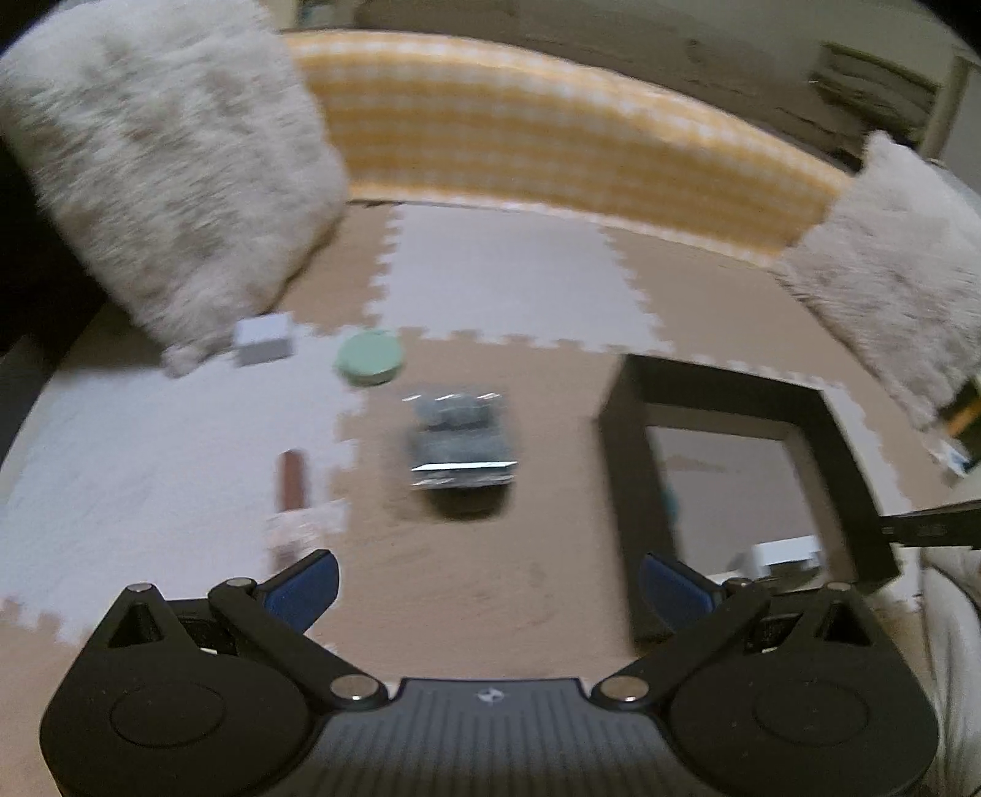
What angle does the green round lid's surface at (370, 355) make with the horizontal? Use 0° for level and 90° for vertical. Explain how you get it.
Normal (right, down, forward): [0.16, -0.67, -0.72]
Up: [0.14, -0.69, -0.71]
Result: 2 degrees
